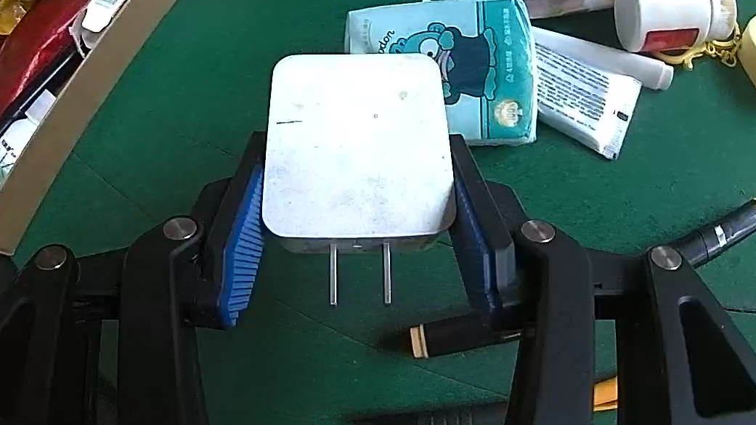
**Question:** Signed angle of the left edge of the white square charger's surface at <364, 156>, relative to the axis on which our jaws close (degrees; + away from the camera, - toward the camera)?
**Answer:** -1

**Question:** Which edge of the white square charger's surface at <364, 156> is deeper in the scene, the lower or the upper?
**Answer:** Upper

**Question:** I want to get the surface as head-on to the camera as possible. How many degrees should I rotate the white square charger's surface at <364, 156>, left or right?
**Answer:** Turn it left by 3°

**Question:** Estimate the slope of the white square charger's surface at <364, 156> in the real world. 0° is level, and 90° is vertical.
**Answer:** 16°

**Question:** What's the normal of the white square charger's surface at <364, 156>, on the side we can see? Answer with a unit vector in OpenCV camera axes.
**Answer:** x=0.07, y=-0.24, z=-0.97

